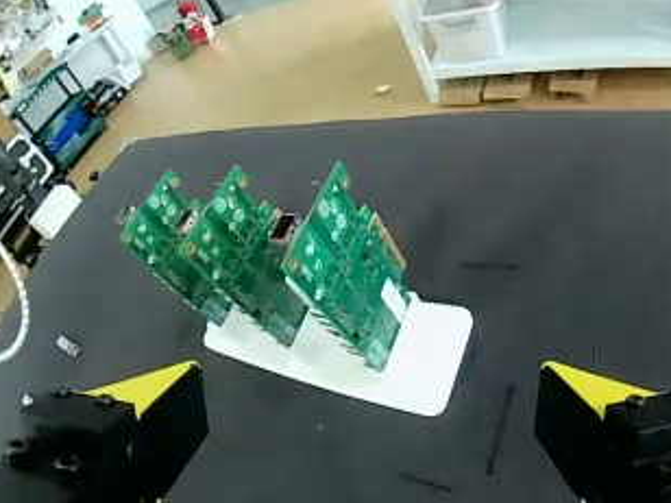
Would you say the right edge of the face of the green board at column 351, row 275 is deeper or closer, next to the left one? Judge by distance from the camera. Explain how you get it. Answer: Normal (right, down, forward): (0.81, 0.11, -0.57)
Result: deeper
